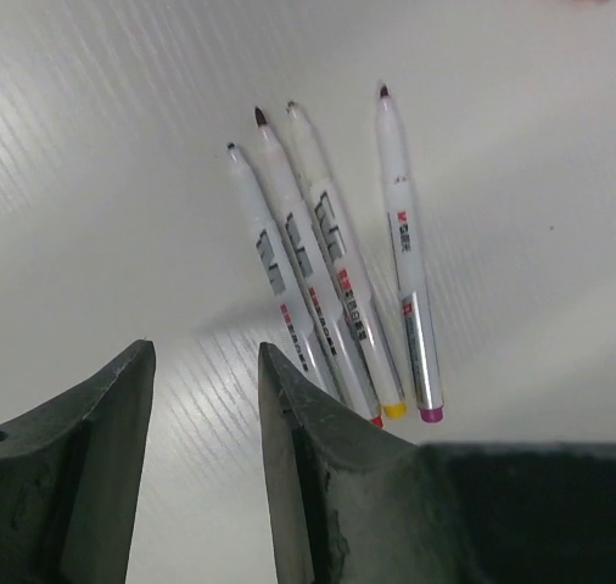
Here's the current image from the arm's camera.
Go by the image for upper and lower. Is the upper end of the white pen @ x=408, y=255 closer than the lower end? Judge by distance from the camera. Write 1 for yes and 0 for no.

1

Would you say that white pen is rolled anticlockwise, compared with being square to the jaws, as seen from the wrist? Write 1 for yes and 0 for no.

1

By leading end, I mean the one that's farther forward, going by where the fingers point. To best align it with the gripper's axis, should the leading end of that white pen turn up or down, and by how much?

Turn it 54 degrees down

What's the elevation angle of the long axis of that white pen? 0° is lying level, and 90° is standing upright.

2 degrees

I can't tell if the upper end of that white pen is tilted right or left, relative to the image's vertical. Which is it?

Left

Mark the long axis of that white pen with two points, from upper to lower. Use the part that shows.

x=381, y=86 and x=434, y=422

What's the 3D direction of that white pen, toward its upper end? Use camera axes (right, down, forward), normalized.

[-0.20, -0.95, -0.26]

